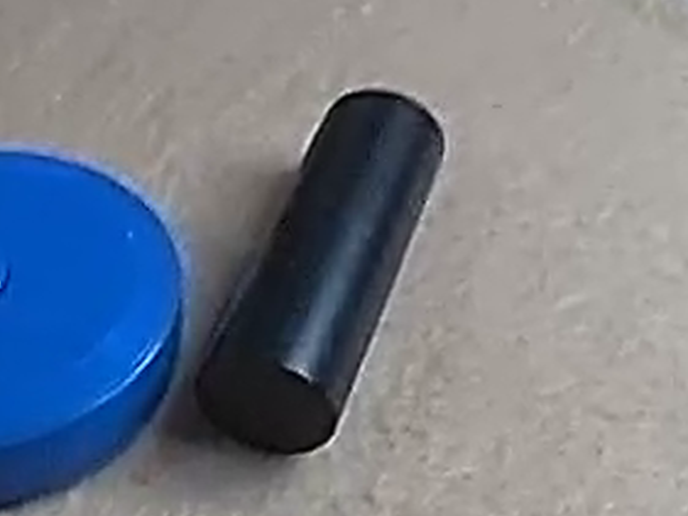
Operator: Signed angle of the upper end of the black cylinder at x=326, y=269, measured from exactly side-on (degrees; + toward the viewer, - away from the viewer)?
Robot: -42
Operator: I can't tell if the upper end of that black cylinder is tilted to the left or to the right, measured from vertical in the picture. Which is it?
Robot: Right.
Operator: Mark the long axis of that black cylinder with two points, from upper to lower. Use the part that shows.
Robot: x=402, y=95 and x=252, y=445
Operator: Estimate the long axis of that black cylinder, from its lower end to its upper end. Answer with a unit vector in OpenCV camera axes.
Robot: [0.28, -0.69, 0.67]
